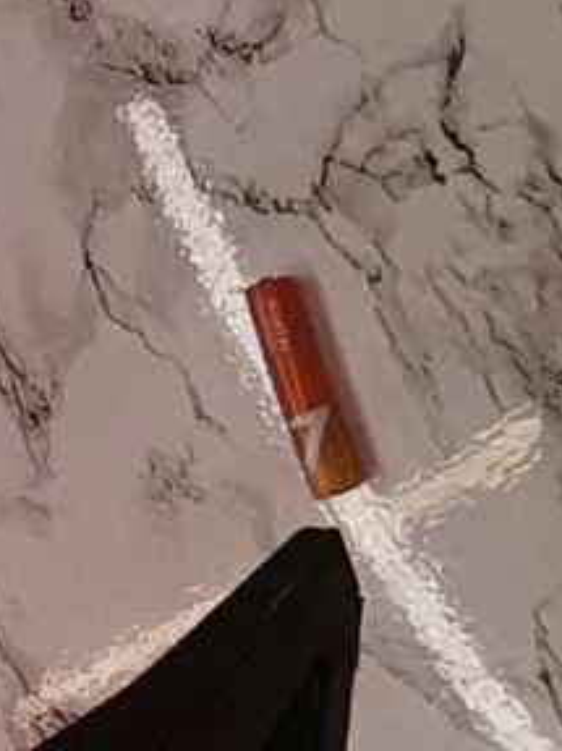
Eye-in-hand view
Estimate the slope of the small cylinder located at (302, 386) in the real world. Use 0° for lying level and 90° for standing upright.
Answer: 2°.
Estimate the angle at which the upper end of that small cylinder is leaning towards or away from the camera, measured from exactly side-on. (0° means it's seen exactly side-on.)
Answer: 1° away from the camera.
